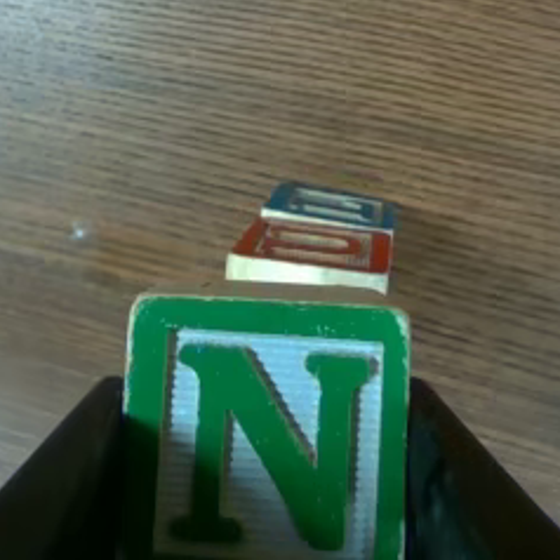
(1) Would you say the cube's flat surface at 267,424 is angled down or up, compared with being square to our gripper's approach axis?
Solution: up
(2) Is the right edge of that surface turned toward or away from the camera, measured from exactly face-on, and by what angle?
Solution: toward the camera by 5 degrees
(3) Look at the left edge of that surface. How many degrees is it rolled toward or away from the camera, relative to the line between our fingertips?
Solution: away from the camera by 5 degrees
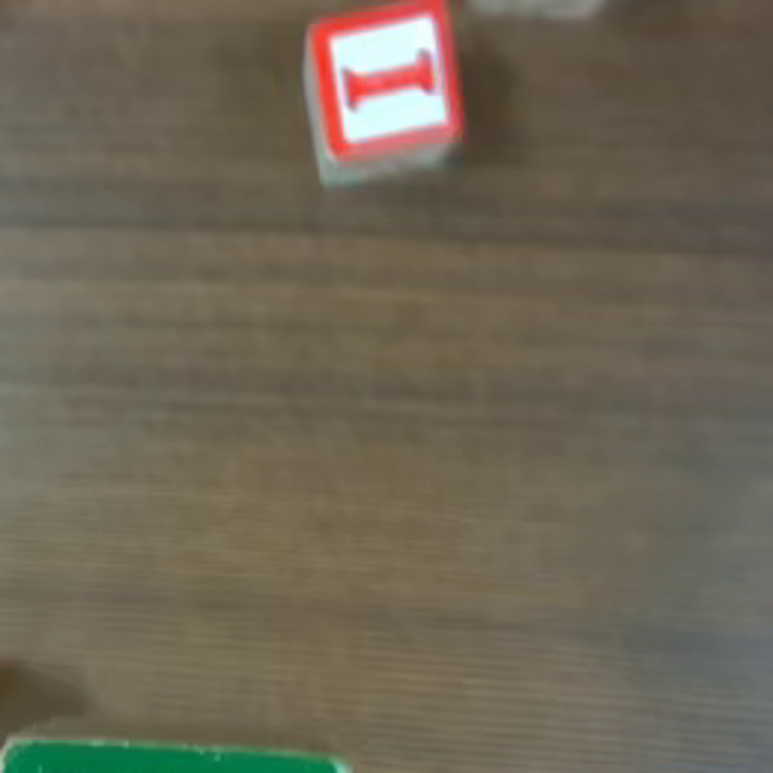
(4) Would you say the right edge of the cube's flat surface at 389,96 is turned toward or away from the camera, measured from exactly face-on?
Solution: away from the camera
